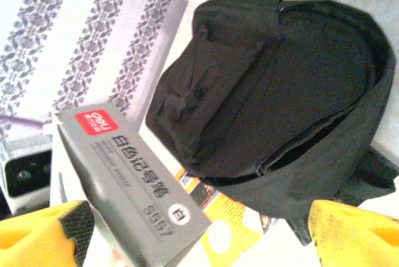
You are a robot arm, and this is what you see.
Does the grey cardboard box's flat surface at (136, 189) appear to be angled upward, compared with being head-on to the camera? Yes.
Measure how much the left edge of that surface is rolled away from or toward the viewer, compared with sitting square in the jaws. Toward by 19°.
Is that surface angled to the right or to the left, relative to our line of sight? Right.
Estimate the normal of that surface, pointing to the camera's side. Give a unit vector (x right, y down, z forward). x=0.32, y=-0.68, z=-0.66
